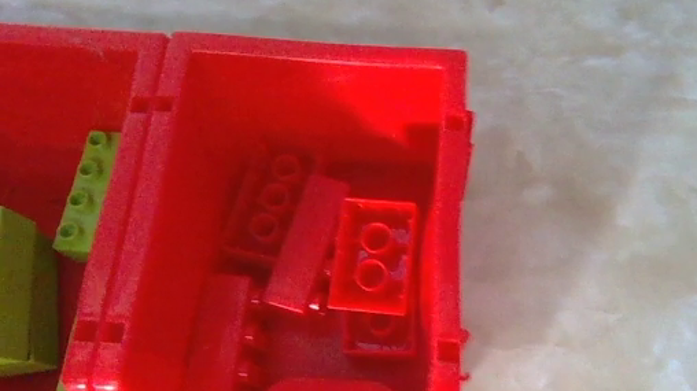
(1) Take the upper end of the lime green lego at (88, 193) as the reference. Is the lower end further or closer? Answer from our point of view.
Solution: closer
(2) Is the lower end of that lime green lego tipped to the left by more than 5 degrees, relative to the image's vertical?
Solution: yep
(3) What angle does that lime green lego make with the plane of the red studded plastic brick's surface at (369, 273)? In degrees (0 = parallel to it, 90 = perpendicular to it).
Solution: 1 degree
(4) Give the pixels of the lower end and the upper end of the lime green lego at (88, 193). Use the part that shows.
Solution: (67, 258) and (108, 129)
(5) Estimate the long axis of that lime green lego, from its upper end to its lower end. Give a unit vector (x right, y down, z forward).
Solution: x=-0.16, y=0.89, z=-0.42
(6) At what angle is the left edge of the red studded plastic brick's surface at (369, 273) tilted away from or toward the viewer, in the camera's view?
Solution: away from the viewer by 2 degrees
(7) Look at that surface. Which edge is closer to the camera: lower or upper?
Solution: the lower edge
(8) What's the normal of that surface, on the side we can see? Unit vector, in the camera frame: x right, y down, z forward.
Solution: x=-0.07, y=-0.46, z=-0.89
